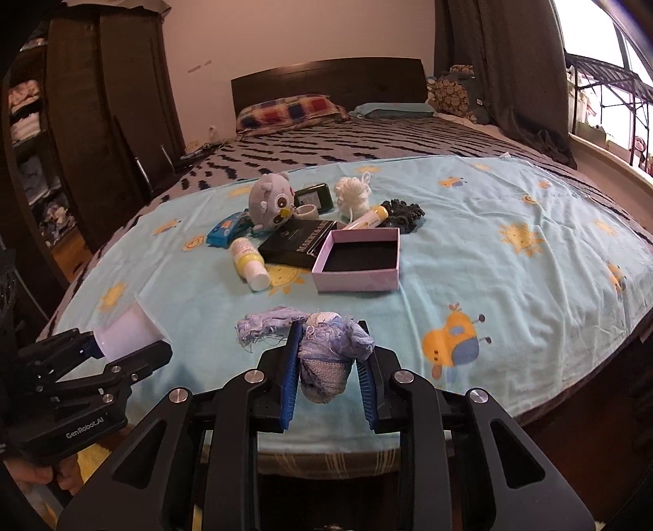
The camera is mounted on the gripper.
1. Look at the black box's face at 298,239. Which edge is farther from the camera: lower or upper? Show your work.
Normal (right, down, forward): [-0.21, -0.79, -0.58]
Result: upper
